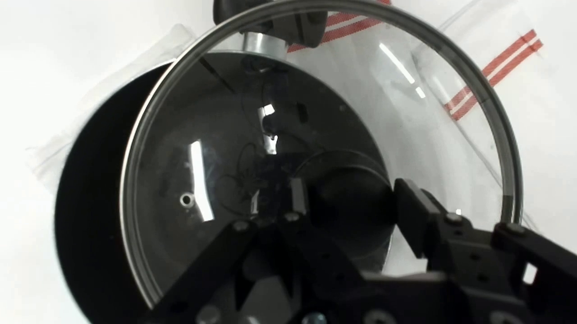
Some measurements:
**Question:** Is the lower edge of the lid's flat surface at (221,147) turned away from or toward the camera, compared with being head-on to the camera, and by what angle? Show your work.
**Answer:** Normal (right, down, forward): x=0.10, y=0.00, z=-1.00
Result: 3 degrees toward

